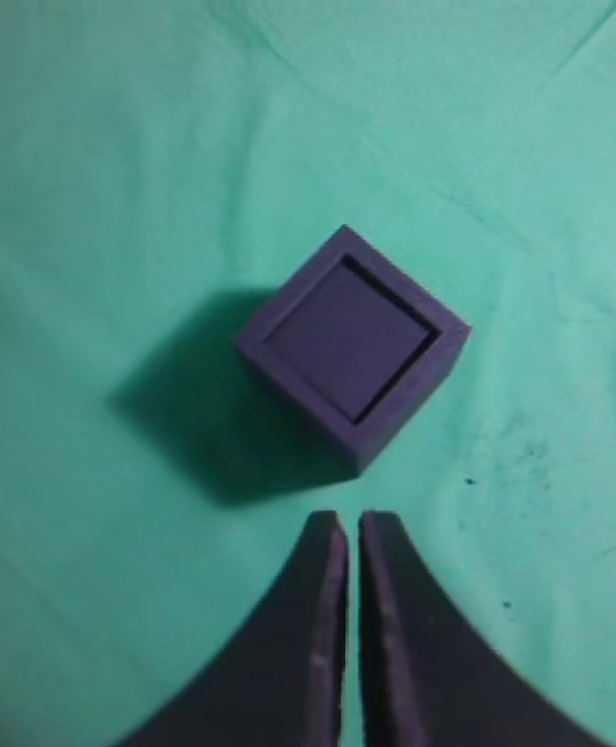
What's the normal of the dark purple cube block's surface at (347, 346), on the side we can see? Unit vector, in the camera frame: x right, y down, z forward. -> [-0.01, -0.30, -0.95]
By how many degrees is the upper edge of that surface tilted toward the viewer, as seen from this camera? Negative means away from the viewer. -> -19
